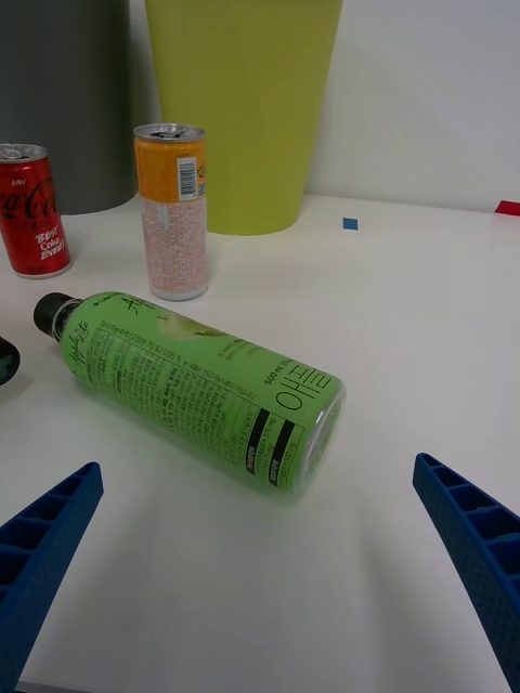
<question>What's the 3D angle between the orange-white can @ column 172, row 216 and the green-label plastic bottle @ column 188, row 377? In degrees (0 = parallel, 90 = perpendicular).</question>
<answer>90°</answer>
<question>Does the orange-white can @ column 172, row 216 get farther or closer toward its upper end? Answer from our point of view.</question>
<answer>closer</answer>
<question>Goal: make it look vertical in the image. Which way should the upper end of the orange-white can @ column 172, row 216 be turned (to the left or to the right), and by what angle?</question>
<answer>turn it 3° right</answer>
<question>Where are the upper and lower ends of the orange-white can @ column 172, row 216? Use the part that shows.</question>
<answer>column 168, row 123 and column 177, row 300</answer>
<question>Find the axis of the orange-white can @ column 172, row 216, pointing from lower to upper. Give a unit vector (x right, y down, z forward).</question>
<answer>[0.07, -0.78, -0.63]</answer>
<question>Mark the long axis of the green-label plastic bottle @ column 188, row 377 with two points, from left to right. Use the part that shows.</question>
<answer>column 38, row 304 and column 327, row 445</answer>
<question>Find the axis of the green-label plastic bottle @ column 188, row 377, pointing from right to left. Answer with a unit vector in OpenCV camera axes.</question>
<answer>[-0.86, -0.36, 0.36]</answer>
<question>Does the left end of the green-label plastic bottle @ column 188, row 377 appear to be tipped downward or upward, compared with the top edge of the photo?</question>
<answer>up</answer>
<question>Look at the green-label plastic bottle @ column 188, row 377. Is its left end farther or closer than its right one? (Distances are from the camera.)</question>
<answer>farther</answer>
